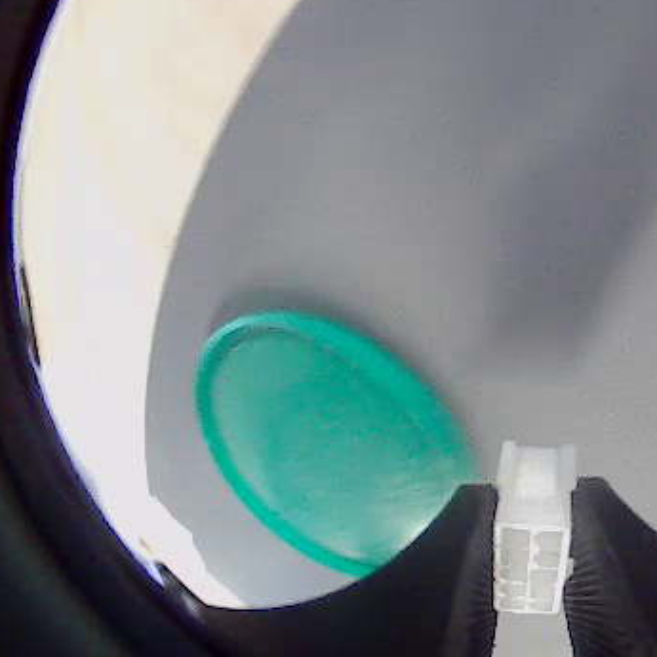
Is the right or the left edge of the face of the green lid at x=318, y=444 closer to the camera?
The right edge.
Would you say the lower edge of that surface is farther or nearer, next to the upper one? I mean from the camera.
Farther.
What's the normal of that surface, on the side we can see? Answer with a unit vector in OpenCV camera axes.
[-0.44, 0.21, -0.87]
